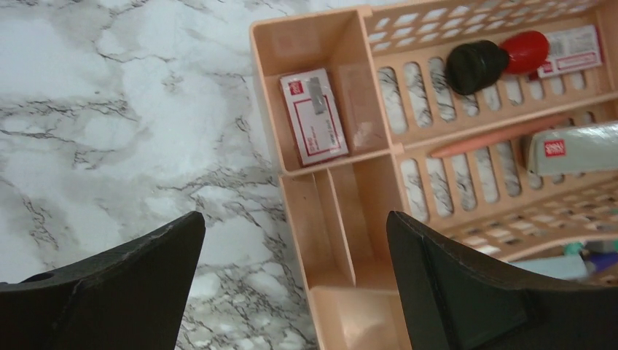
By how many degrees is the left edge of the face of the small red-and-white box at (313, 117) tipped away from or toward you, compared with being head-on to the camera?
11 deg toward me

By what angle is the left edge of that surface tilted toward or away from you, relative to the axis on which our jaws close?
10 deg toward me

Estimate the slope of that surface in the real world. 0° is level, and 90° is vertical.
2 deg

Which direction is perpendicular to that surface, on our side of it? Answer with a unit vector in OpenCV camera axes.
x=0.17, y=-0.02, z=-0.98

